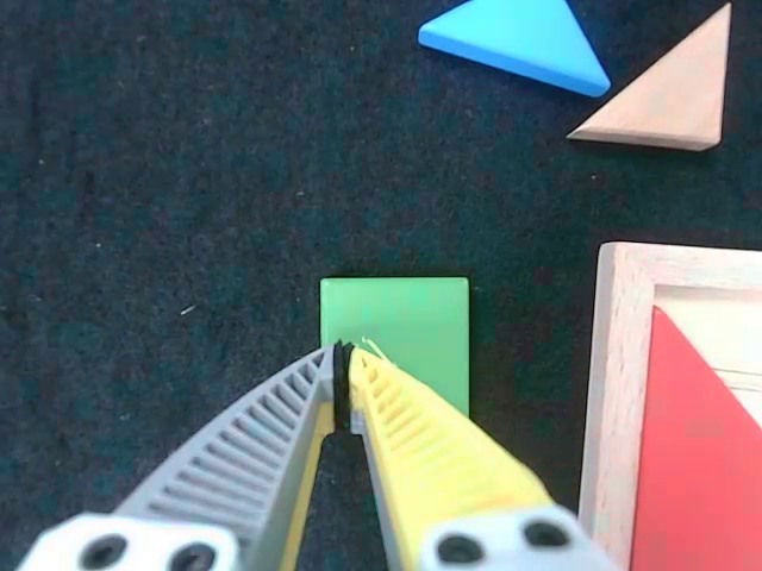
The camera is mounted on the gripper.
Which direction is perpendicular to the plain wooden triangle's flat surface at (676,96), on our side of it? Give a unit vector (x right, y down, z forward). (0.02, 0.02, -1.00)
